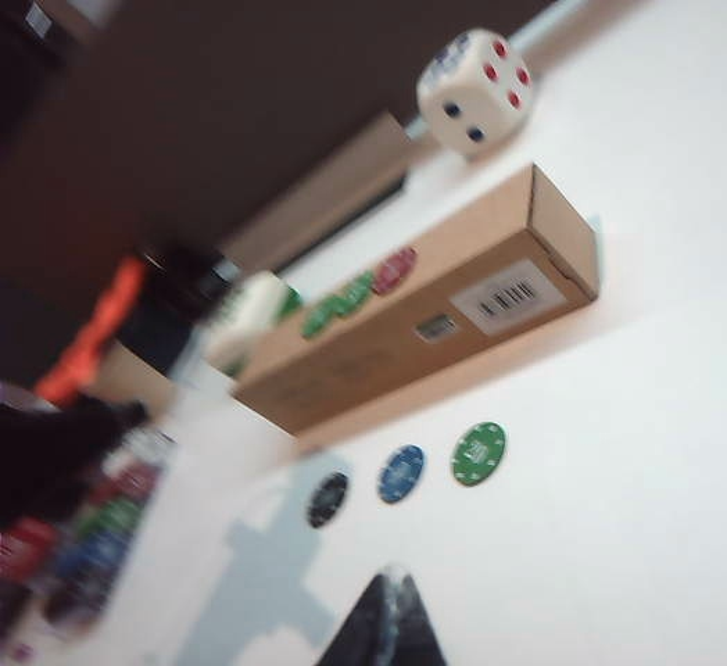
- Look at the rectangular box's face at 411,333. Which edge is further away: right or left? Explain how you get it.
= Normal (right, down, forward): [-0.25, 0.72, -0.65]
Result: the left edge
